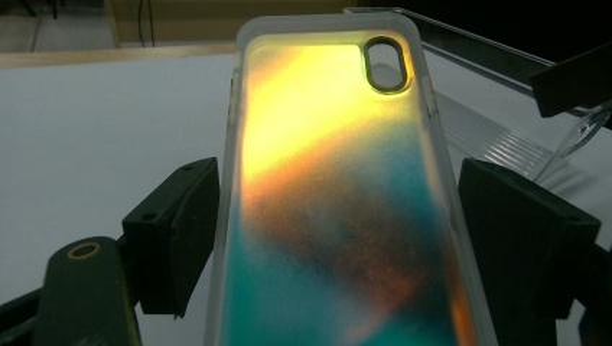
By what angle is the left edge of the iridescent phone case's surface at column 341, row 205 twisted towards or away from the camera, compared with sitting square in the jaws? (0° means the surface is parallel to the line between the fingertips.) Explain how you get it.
Normal (right, down, forward): (-0.02, -0.45, -0.89)
Line between the fingertips: (1.00, 0.01, 0.00)
Result: Away from the camera by 1°.

